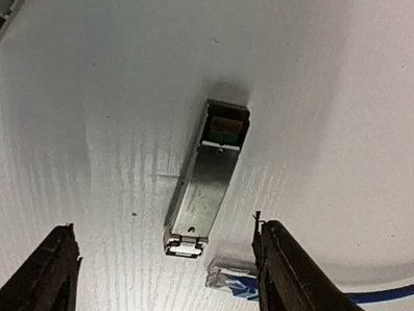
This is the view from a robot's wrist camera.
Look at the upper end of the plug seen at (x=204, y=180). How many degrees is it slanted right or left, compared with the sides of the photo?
Right by 20 deg.
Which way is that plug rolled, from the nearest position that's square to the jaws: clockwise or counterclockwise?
Clockwise.
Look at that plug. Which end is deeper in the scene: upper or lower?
Lower.
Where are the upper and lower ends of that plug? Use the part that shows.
(x=231, y=102) and (x=175, y=257)
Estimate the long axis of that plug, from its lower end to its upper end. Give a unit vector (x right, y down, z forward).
(0.28, -0.83, -0.49)
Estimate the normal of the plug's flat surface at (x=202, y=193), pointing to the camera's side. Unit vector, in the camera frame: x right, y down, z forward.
(0.09, 0.54, -0.84)
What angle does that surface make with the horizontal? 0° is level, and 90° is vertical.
2 deg.
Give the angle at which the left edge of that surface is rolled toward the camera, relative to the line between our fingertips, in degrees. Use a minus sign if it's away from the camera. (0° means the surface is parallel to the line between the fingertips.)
-1
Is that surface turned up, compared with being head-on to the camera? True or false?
False.
